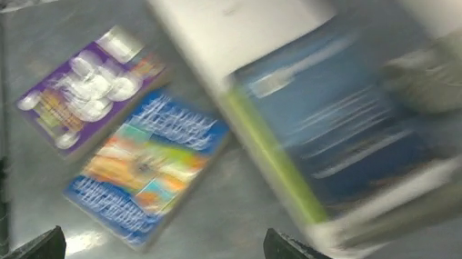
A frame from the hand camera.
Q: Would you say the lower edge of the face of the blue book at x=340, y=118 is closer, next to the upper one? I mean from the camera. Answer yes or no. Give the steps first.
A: Normal (right, down, forward): (0.03, -0.43, -0.90)
Result: Yes.
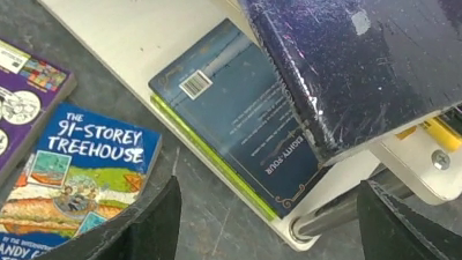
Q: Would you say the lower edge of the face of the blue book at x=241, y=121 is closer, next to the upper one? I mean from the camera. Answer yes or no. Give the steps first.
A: Normal (right, down, forward): (0.09, -0.28, -0.96)
Result: Yes.
